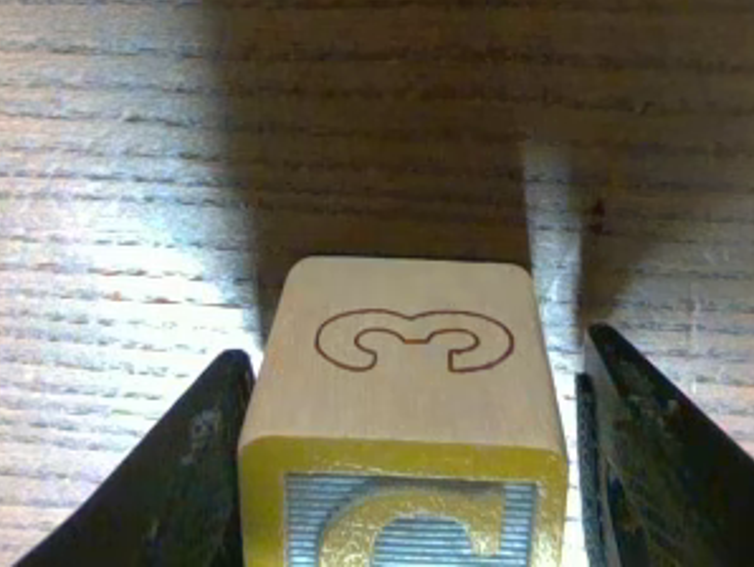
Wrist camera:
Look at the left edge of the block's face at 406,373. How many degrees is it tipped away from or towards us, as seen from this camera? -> 2 degrees towards.
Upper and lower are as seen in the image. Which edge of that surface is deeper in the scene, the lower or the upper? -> Upper.
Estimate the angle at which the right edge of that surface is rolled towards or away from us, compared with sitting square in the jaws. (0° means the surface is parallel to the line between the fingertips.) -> 1 degree away.
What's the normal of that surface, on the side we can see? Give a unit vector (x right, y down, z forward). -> x=0.00, y=-0.81, z=-0.58
